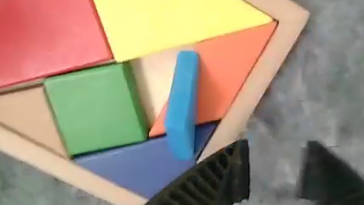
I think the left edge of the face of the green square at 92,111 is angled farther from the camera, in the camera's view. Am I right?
yep
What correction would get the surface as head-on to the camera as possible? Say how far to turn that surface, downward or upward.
turn it up by 20 degrees
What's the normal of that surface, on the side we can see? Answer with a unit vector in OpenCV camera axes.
x=-0.19, y=0.31, z=-0.93
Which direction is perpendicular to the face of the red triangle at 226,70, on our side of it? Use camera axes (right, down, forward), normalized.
x=-0.20, y=0.28, z=-0.94
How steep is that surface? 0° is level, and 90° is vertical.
0 degrees
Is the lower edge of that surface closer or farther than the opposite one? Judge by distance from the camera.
farther
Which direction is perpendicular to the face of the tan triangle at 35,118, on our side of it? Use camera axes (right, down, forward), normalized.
x=-0.19, y=0.29, z=-0.94
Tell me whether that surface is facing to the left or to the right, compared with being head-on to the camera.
left
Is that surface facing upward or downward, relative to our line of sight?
down
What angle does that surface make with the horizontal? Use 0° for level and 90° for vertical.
1 degree
